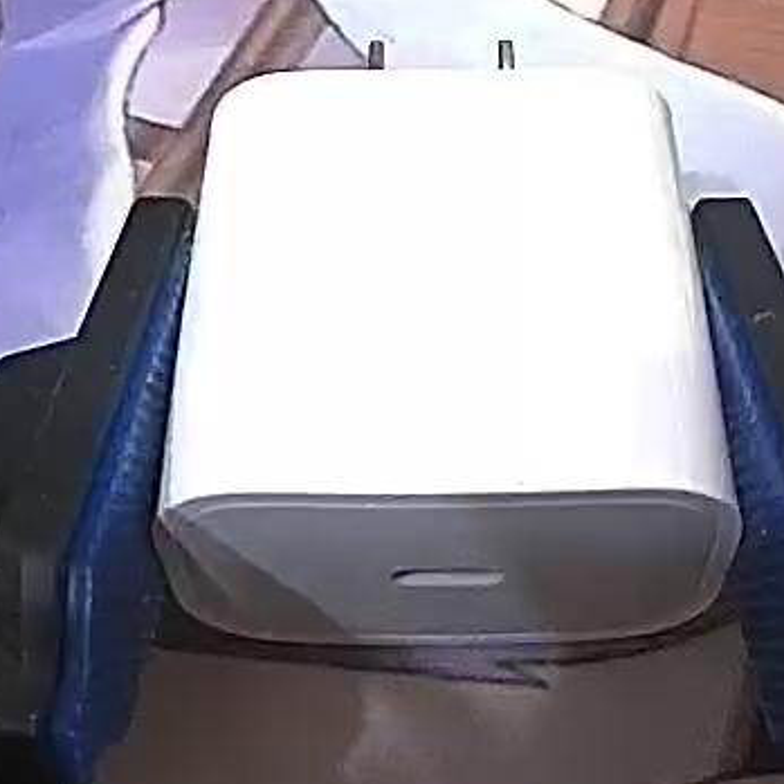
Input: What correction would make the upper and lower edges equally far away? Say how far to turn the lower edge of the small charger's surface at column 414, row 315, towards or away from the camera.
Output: turn it away from the camera by 37°
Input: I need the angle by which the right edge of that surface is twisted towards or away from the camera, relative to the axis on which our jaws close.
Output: towards by 1°
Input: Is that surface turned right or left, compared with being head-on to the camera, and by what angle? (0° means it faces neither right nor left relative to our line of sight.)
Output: left by 2°
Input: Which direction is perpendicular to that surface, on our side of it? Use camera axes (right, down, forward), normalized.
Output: x=-0.04, y=-0.56, z=-0.83
